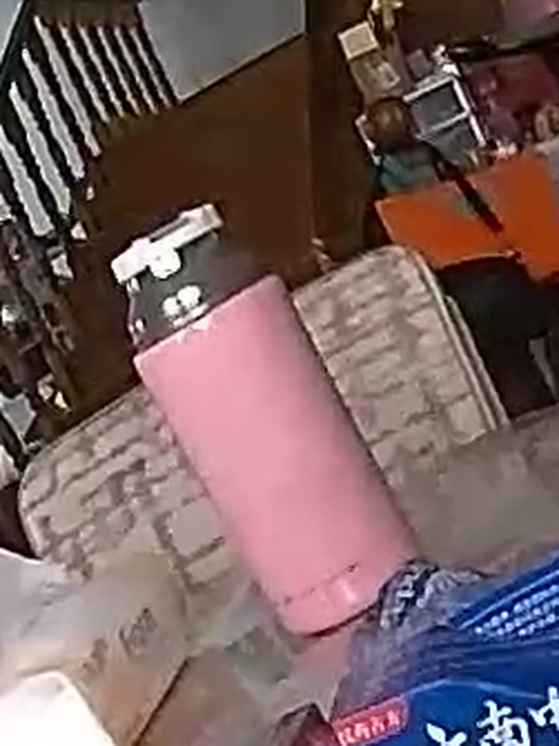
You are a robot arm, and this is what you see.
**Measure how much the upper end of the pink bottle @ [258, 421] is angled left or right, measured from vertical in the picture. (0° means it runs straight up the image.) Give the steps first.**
Ends: upper [158, 229]; lower [364, 613]
Result: Left by 28 deg

